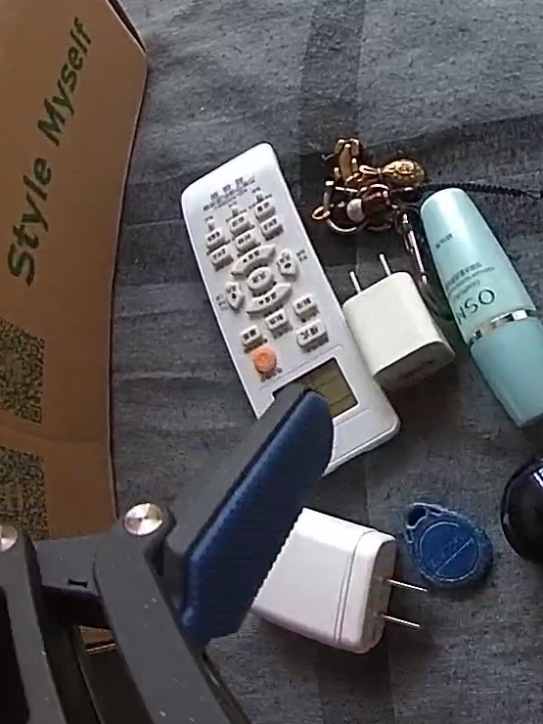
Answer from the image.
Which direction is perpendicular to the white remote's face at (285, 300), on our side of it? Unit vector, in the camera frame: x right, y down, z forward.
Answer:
(-0.41, -0.19, -0.89)
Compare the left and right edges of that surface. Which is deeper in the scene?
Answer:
the left edge
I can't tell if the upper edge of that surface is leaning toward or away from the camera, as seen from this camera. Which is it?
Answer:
away from the camera
